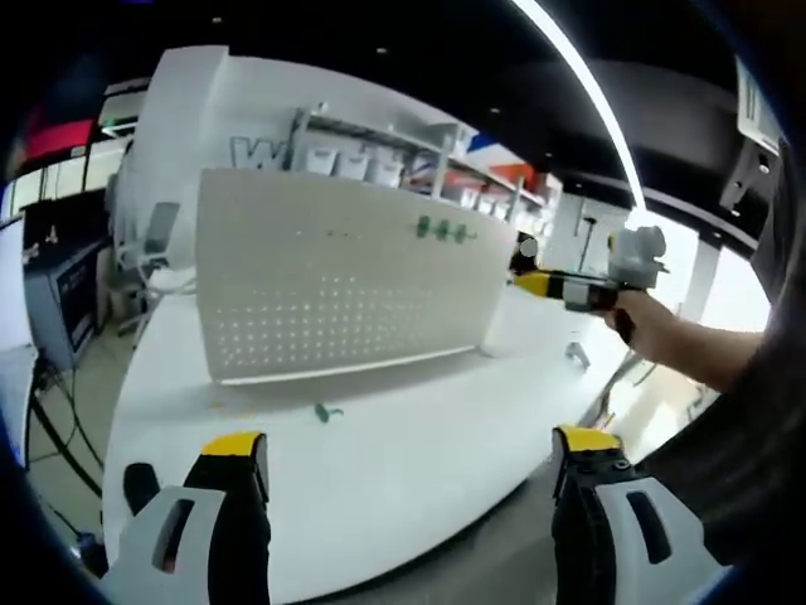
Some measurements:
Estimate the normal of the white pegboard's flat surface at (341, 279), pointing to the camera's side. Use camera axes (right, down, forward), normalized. x=0.52, y=0.40, z=-0.75
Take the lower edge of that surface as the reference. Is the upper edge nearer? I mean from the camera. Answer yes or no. Yes.
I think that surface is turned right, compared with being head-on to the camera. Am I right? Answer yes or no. Yes.
